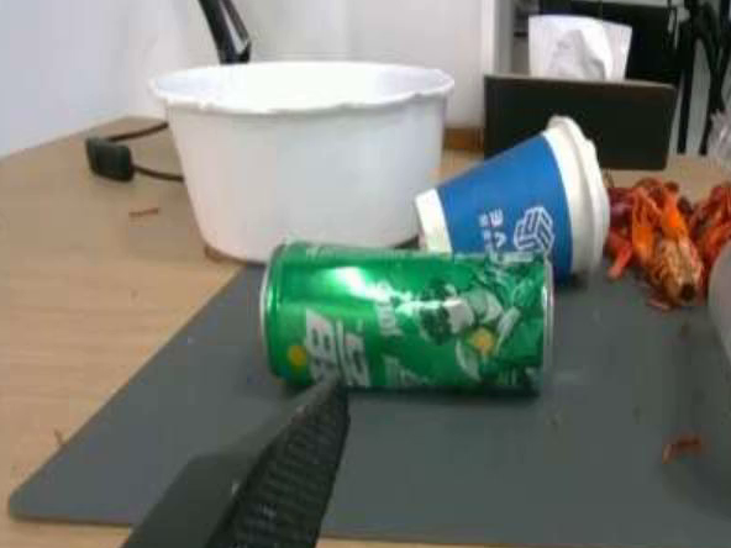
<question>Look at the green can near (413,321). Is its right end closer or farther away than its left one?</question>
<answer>Closer</answer>
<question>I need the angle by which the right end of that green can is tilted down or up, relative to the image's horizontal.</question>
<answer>2° down</answer>
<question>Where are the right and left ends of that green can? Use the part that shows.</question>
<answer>(552,327) and (260,315)</answer>
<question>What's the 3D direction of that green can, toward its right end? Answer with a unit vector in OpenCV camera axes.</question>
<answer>[0.97, 0.03, -0.24]</answer>
